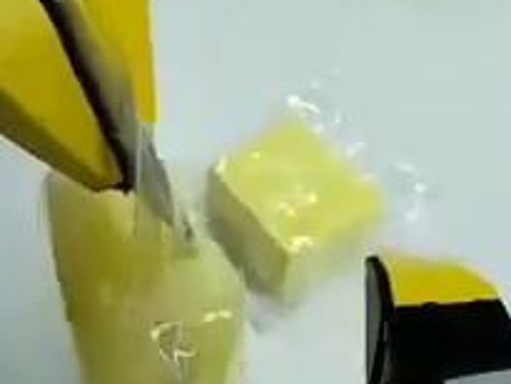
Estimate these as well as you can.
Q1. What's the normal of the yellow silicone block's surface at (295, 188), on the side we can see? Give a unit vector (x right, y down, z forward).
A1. [0.06, -0.60, -0.80]

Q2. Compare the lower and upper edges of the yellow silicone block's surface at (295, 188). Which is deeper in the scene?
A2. The upper edge

